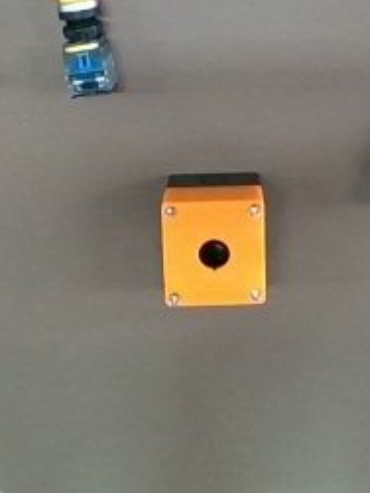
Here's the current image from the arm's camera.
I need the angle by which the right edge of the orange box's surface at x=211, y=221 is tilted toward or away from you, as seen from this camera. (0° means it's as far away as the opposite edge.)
1° toward me

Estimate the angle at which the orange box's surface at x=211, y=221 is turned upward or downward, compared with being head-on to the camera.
21° downward

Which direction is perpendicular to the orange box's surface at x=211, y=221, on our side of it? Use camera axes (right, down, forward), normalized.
[-0.05, 0.38, -0.92]

